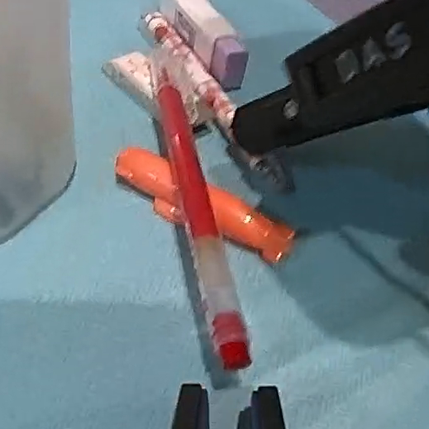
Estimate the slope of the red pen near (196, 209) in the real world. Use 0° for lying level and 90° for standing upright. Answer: 2 deg.
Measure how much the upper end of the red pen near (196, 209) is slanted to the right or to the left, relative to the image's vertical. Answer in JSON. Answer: {"direction": "left", "degrees": 14}
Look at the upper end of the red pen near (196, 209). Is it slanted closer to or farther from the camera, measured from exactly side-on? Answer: Farther.
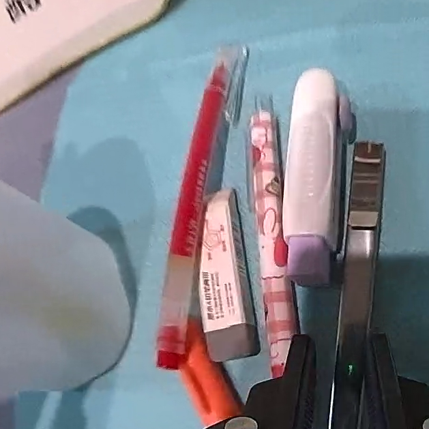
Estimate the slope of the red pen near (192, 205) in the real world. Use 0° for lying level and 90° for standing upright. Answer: 5 deg.
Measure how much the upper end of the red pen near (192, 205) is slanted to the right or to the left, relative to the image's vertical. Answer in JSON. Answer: {"direction": "right", "degrees": 12}
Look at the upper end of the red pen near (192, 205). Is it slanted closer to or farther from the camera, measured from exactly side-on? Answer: Farther.
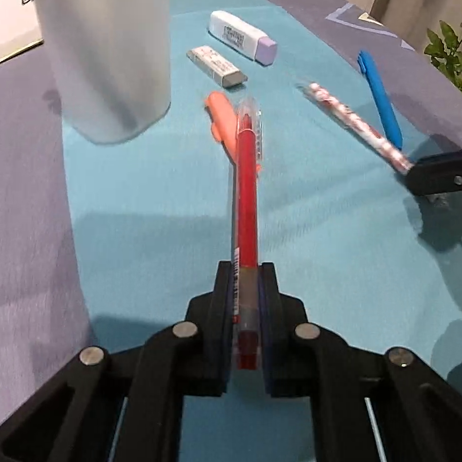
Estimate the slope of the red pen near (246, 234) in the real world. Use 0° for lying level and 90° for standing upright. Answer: 2 deg.
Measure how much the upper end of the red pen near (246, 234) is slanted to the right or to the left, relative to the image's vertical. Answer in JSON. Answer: {"direction": "none", "degrees": 0}
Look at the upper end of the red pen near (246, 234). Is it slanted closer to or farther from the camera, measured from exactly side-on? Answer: Farther.
